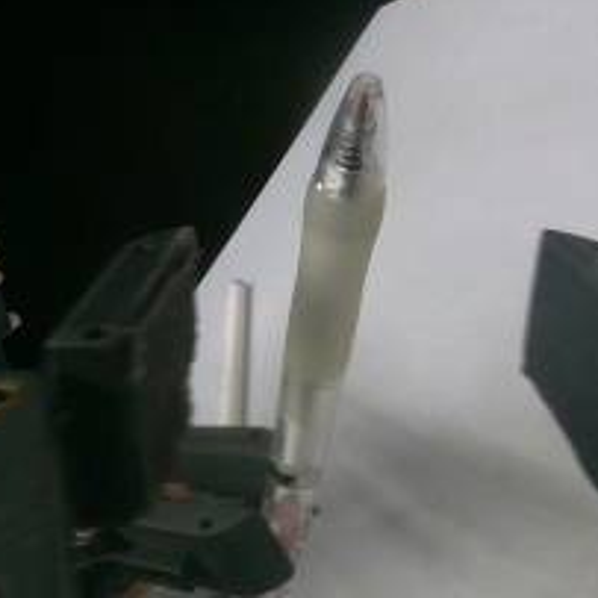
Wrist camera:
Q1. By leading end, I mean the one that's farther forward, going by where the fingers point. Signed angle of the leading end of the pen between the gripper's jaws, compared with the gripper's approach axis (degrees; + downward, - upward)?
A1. 69

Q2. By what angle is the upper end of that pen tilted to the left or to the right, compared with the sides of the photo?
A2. 11 degrees to the right

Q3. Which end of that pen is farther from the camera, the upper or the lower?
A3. The lower end

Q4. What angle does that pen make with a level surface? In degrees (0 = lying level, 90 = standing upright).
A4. 38 degrees

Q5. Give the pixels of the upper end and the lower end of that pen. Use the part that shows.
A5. (371, 75) and (277, 551)

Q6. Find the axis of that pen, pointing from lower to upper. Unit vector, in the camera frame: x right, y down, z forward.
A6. x=0.11, y=-0.72, z=-0.69

